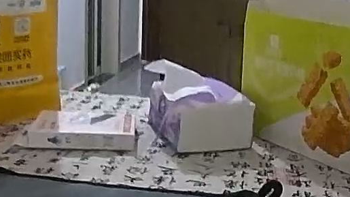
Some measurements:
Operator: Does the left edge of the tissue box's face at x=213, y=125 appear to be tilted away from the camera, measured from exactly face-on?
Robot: No.
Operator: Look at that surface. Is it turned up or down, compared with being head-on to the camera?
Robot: Down.
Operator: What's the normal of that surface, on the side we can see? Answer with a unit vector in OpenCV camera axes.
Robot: x=0.30, y=0.22, z=-0.93
